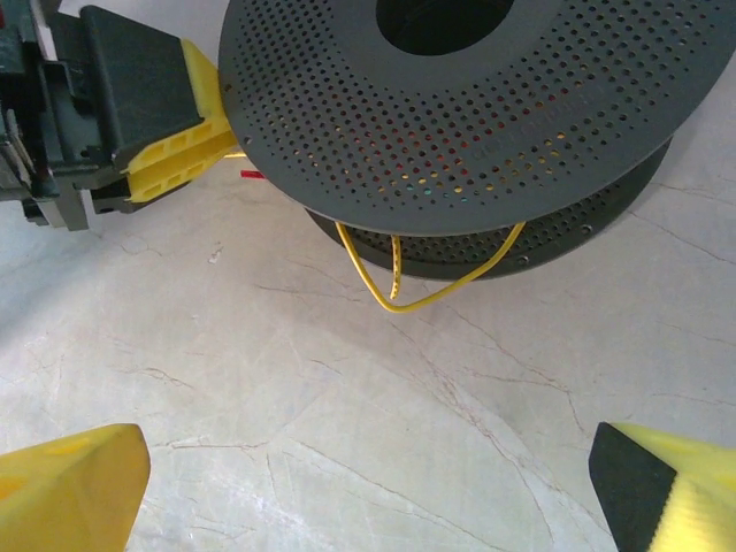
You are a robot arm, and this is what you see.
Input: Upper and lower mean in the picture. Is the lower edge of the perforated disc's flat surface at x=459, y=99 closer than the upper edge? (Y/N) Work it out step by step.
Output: Normal (right, down, forward): (-0.26, -0.24, -0.94)
Result: Y
